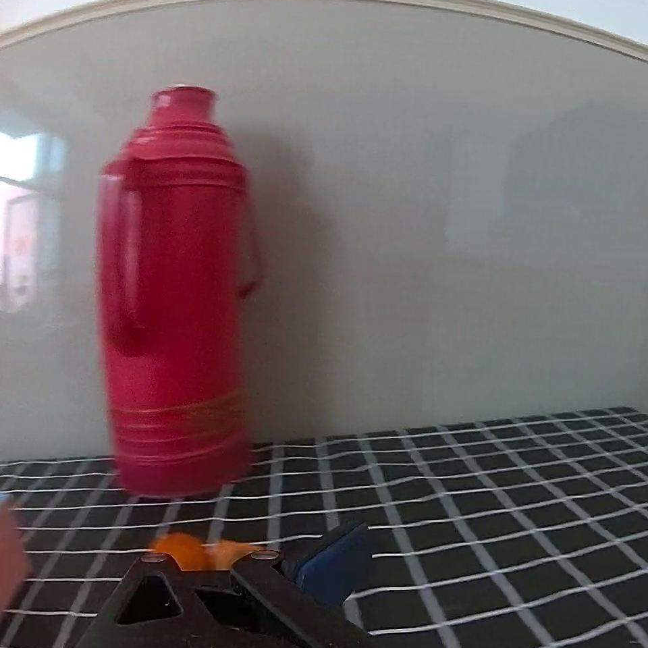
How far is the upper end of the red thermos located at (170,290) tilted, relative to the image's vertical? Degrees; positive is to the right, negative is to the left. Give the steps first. Ends: upper (192,85); lower (187,496)
Result: 1
